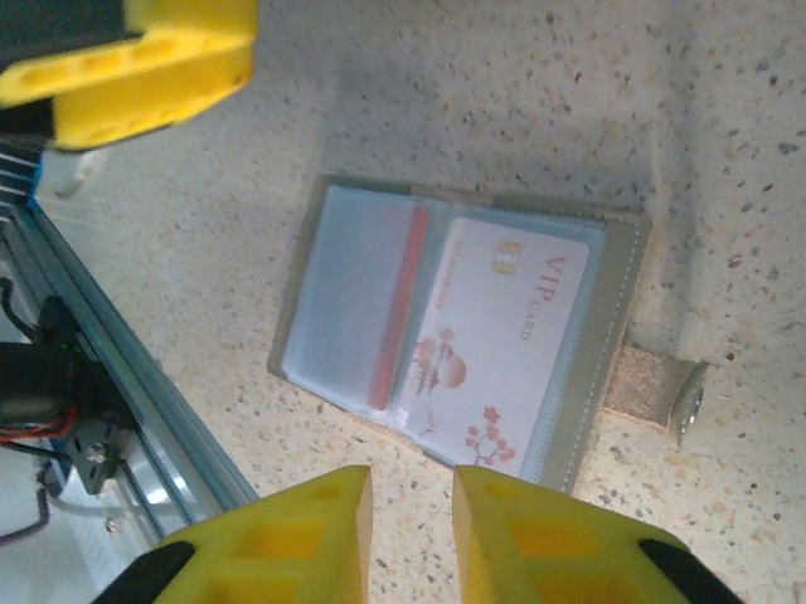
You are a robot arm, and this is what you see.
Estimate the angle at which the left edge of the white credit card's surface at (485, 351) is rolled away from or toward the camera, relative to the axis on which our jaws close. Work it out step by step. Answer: Normal (right, down, forward): (-0.59, -0.11, -0.80)
Line between the fingertips: (1.00, -0.01, -0.01)
Result: Away by 35 degrees
